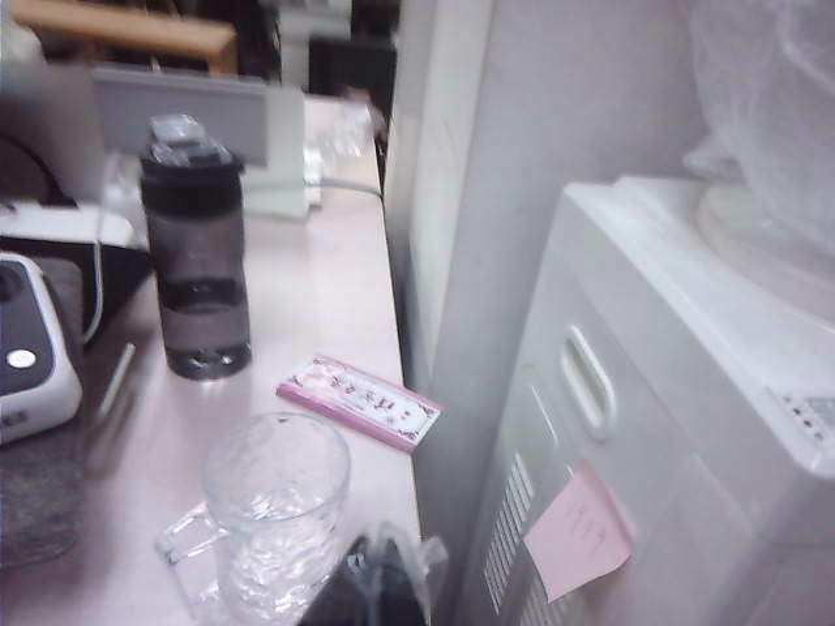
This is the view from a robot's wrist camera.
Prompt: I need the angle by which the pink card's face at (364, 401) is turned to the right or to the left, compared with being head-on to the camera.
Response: right by 6 degrees

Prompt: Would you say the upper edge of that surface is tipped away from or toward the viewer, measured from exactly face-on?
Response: away

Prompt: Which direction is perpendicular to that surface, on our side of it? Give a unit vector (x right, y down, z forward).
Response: x=0.13, y=-0.80, z=-0.58

